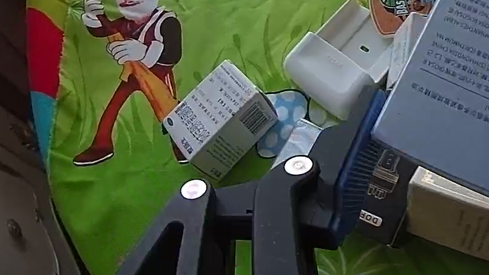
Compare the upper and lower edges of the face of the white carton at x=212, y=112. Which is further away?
the upper edge
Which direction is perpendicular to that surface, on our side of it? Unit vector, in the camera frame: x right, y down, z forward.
[-0.40, -0.38, -0.83]
